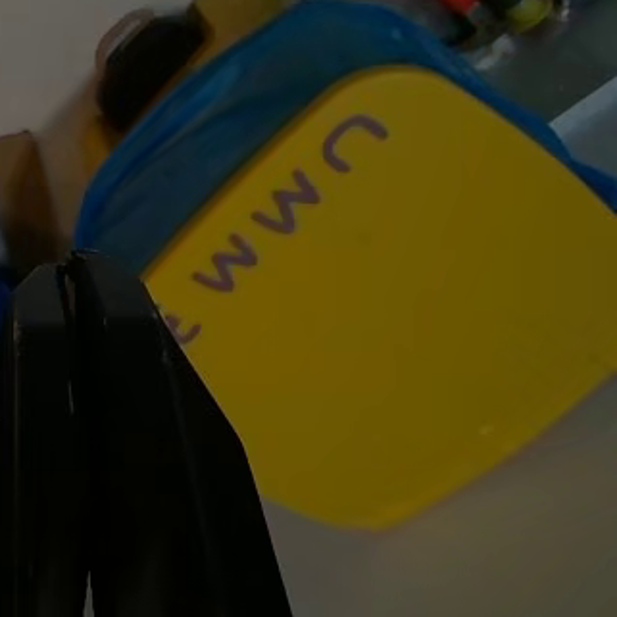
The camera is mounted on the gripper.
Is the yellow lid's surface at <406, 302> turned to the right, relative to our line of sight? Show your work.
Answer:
Normal (right, down, forward): x=0.29, y=0.58, z=-0.76
Result: Yep.
